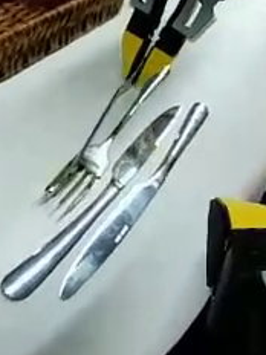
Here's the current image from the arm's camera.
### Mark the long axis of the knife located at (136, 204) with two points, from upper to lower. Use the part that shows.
(204, 105) and (54, 293)

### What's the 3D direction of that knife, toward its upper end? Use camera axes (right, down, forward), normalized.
[0.51, -0.64, 0.58]

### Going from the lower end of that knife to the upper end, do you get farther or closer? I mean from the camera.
Farther.

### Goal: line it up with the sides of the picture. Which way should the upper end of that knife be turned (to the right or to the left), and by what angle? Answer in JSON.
{"turn": "left", "degrees": 39}

